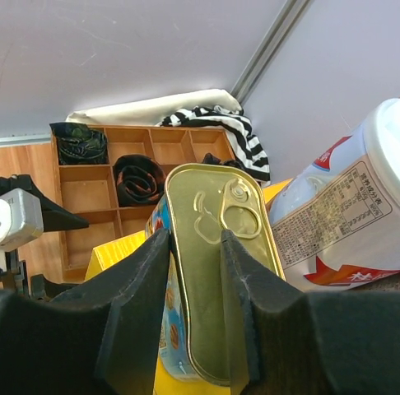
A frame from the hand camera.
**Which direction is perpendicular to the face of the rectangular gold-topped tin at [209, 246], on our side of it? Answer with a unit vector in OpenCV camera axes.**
(0.35, -0.47, -0.81)

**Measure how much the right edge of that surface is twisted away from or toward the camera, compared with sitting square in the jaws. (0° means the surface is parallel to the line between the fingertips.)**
away from the camera by 22 degrees

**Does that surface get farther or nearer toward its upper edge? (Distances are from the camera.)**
farther

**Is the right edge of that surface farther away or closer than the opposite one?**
farther away

